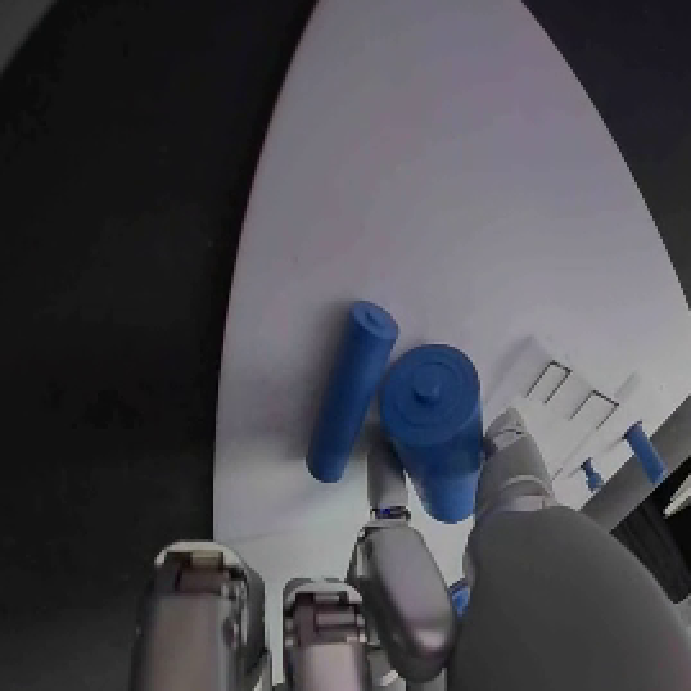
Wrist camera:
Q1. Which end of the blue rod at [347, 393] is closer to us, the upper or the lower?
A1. the upper end

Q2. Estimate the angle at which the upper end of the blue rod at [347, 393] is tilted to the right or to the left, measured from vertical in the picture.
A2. 20° to the right

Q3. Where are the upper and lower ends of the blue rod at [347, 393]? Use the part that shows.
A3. [380, 307] and [318, 480]

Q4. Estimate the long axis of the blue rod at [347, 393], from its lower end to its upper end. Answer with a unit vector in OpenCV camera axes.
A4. [0.34, -0.80, -0.50]

